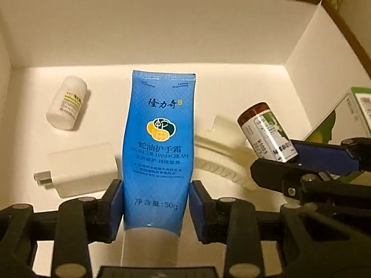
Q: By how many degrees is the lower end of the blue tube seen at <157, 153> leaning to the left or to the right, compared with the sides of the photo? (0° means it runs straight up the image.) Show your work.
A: Ends: lower <155, 233>; upper <160, 72>
Result: To the left by 2°
